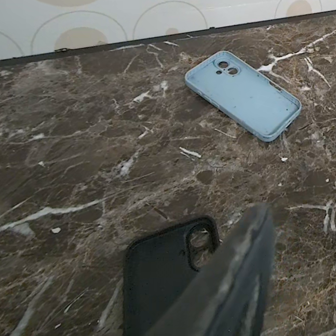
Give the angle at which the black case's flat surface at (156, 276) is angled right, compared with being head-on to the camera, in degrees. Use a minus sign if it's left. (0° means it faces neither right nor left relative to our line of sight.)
-6
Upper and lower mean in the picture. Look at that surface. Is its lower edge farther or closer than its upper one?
Closer.
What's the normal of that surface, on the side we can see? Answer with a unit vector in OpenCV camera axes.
(-0.07, -0.56, -0.83)
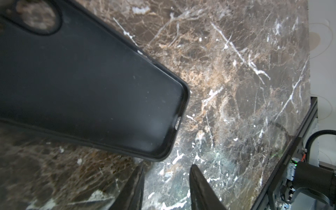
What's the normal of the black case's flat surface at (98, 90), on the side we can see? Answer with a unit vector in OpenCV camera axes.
(0.50, 0.06, -0.86)
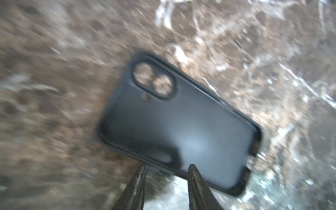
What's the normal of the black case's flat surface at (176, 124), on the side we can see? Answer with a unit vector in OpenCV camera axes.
(0.28, -0.01, -0.96)
